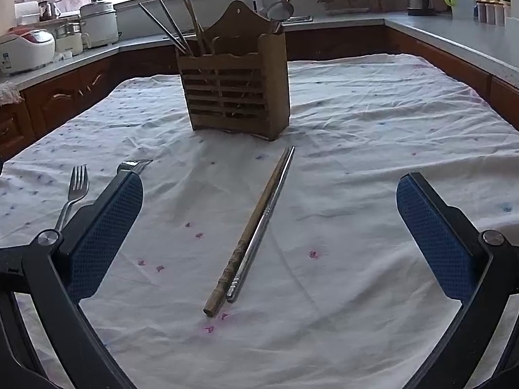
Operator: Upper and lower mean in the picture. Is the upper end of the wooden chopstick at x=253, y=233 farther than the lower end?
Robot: Yep.
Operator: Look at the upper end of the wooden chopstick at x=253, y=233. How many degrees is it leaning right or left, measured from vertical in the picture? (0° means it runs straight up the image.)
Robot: Right by 25°.
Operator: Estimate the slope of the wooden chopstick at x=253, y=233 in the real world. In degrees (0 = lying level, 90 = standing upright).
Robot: 1°.
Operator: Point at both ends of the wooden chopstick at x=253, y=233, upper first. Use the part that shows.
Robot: x=292, y=146 and x=212, y=317
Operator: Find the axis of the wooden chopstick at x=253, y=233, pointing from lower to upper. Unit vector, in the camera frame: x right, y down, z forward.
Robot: [0.29, -0.58, 0.76]
